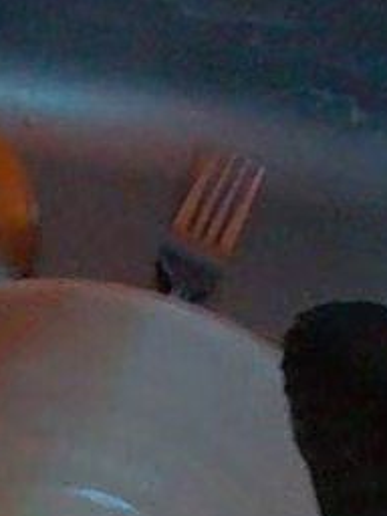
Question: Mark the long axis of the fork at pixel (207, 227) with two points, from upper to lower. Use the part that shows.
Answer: (238, 154) and (176, 298)

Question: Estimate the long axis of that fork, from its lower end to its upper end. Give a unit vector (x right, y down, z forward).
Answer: [0.35, -0.82, 0.45]

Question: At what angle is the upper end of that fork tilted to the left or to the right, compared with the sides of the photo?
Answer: 23° right

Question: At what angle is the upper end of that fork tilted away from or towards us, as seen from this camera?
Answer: 29° away

